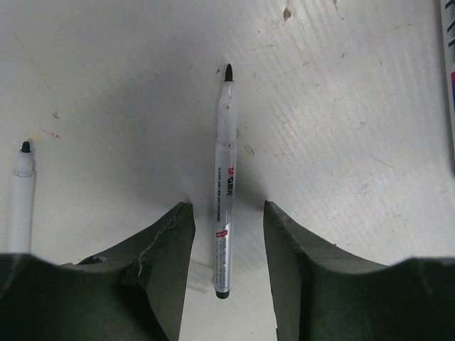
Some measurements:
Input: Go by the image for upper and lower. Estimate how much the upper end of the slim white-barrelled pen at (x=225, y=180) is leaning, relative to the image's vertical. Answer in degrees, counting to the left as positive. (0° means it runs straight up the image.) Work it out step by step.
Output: Ends: upper (x=227, y=64); lower (x=222, y=298)
Result: -1
